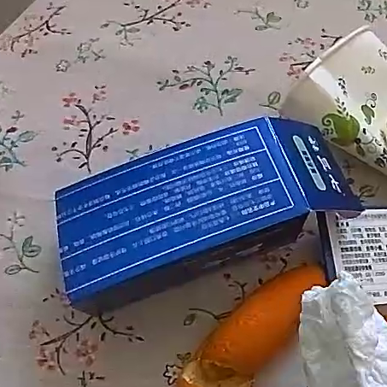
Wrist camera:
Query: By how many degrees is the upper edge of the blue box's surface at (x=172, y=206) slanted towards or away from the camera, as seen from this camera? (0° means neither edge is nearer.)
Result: Away by 30 degrees.
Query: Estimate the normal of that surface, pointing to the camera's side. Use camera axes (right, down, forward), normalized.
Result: [-0.07, -0.52, -0.85]
